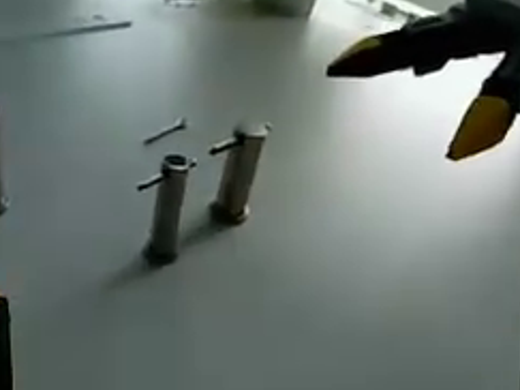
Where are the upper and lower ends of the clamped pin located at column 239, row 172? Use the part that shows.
column 252, row 120 and column 226, row 223
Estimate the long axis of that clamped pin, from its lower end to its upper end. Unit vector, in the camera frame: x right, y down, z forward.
x=0.23, y=-0.78, z=-0.58
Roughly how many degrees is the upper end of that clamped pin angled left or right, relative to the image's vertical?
14 degrees right
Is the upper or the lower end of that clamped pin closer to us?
Upper
